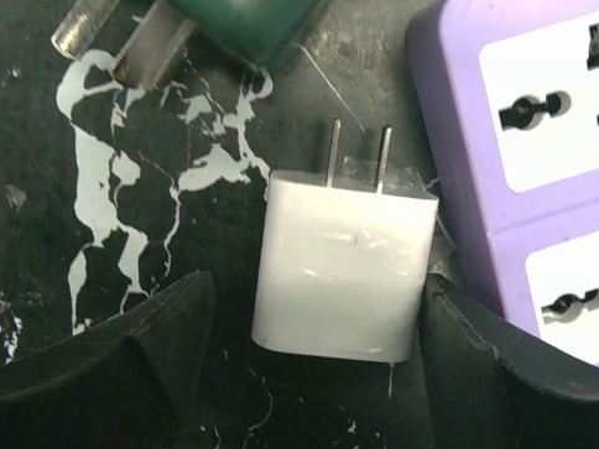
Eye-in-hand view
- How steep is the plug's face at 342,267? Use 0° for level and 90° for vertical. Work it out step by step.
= Normal (right, down, forward): [-0.02, 0.25, -0.97]
Up: [0.02, 0.21, -0.98]
Result: 4 degrees
